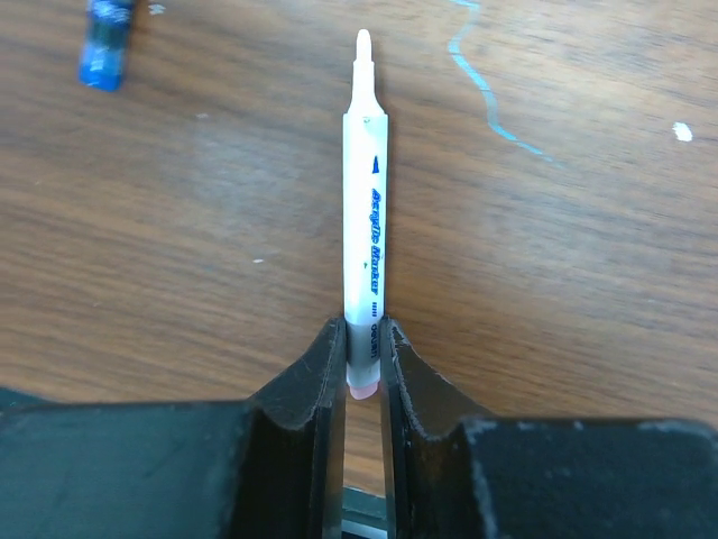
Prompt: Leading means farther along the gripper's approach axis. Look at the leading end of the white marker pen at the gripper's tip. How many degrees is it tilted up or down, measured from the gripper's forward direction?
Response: 57 degrees up

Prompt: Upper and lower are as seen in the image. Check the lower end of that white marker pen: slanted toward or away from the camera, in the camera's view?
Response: away

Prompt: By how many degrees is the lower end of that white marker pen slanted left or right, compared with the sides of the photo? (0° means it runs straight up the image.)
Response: 0 degrees

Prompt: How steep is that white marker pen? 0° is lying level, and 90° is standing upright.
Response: 4 degrees

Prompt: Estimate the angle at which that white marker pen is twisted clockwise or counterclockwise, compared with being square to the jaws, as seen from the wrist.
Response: 0 degrees

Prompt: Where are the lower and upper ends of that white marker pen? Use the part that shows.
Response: column 364, row 398 and column 364, row 29

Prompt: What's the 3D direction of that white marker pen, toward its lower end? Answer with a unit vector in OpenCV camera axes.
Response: x=0.00, y=0.96, z=0.28

